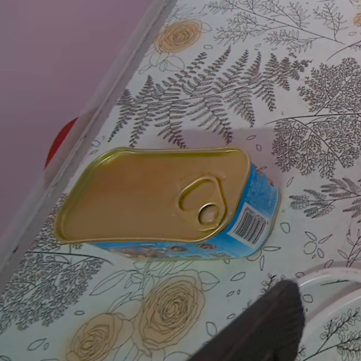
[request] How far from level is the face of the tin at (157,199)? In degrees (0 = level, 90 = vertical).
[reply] 2°
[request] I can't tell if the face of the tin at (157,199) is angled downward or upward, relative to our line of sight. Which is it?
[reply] up
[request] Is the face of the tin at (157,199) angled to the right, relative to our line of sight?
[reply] no
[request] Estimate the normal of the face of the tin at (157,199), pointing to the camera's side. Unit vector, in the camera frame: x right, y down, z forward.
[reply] (-0.52, -0.44, -0.73)
